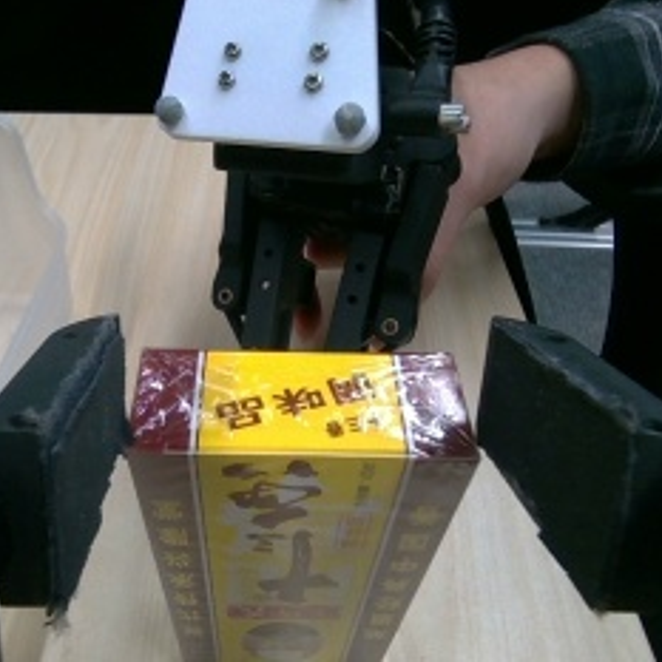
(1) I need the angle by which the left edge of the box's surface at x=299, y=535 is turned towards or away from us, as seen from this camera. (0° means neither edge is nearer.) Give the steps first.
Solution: Normal (right, down, forward): (0.06, 0.69, -0.72)
Result: 2° towards us.
